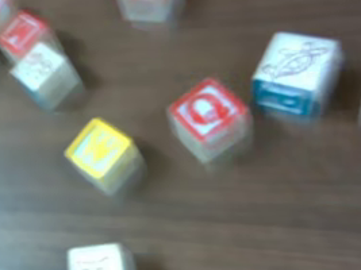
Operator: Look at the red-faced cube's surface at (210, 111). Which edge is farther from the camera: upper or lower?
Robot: the upper edge
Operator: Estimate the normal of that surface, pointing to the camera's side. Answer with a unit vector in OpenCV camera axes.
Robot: x=-0.09, y=-0.41, z=-0.91
